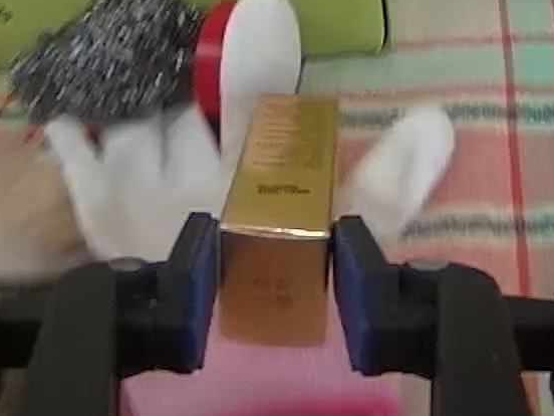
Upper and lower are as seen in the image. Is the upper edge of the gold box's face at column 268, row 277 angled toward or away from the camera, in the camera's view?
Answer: toward
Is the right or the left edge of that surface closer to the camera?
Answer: right
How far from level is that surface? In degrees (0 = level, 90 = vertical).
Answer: 50°
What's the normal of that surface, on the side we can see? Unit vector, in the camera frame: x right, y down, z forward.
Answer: (-0.16, 0.16, -0.97)
